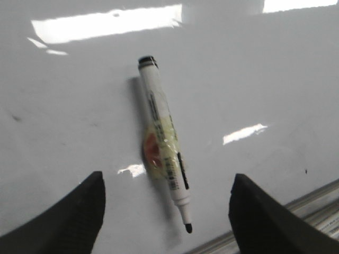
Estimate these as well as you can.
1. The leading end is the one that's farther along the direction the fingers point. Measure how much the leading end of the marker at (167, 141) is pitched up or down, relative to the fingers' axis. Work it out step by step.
Ends: upper (145, 56); lower (190, 233)
Axis, lower to upper (right, down, forward): [-0.25, -0.96, 0.15]
Fingers: [-0.01, -0.39, 0.92]
Result: 58° up
